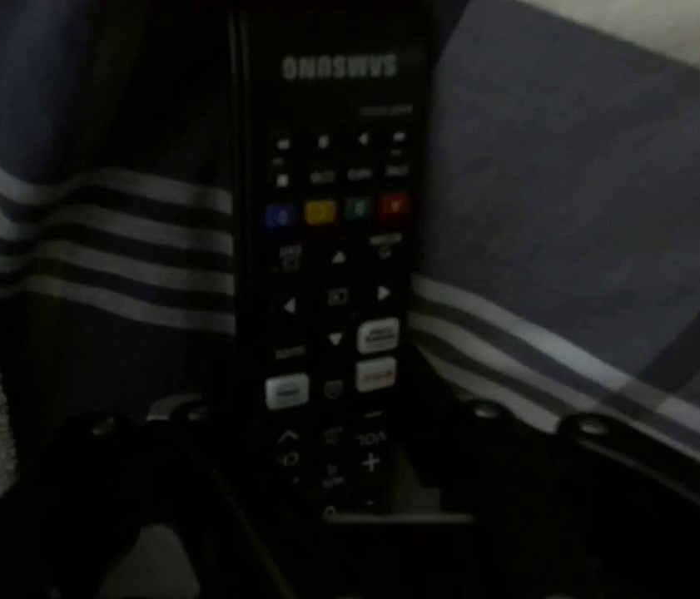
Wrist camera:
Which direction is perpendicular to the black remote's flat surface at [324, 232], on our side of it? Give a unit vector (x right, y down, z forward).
[0.34, 0.33, -0.88]

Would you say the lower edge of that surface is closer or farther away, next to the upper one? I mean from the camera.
Farther away

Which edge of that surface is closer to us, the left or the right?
Left

